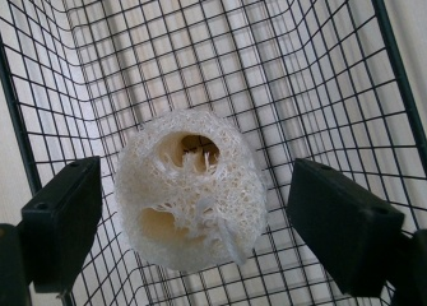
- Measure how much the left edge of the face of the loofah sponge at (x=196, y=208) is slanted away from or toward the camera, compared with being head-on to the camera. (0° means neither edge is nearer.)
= 4 degrees away from the camera
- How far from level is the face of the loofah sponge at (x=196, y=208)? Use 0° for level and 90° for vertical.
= 4 degrees
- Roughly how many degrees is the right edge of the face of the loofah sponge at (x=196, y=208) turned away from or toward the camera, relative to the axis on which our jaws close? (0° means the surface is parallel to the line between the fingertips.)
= 10 degrees toward the camera
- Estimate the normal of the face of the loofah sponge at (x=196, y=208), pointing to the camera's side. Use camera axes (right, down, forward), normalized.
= x=0.00, y=-0.04, z=-1.00
